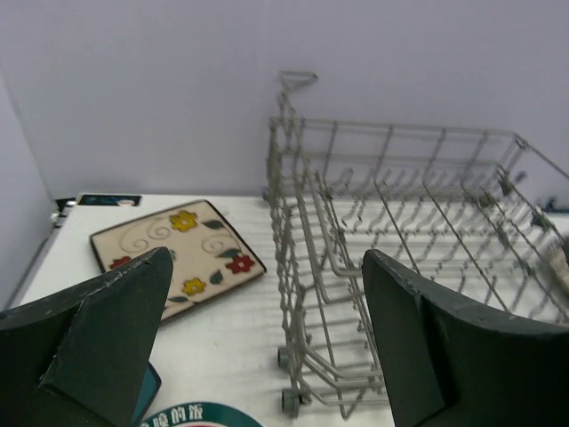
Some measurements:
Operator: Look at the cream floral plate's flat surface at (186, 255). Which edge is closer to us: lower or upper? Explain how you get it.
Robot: Normal (right, down, forward): (0.12, -0.76, -0.64)
Result: Lower
